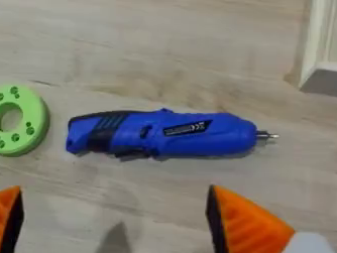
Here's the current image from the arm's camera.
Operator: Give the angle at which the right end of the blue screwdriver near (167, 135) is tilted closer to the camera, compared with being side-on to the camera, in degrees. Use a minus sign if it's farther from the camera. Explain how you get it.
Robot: Ends: right (277, 138); left (66, 132)
Axis, left to right (right, down, forward): (1.00, 0.03, -0.01)
Result: 1
